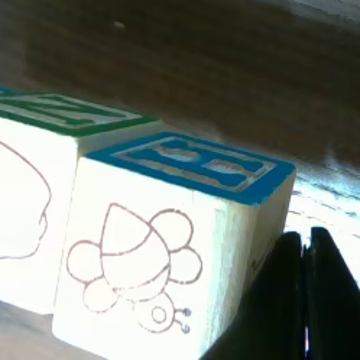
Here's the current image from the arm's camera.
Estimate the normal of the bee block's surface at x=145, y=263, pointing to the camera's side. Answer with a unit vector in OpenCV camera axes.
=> x=-0.46, y=0.22, z=-0.86
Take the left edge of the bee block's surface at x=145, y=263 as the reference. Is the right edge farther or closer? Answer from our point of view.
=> closer
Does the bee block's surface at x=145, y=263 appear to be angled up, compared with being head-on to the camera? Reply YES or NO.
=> NO
